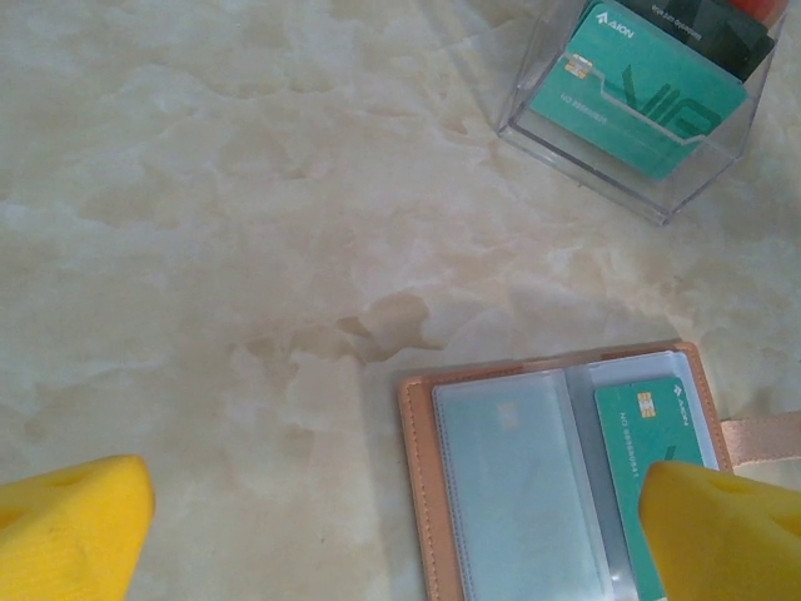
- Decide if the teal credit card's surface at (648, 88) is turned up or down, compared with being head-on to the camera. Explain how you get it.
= Normal (right, down, forward): x=-0.20, y=0.73, z=-0.66
Result: down
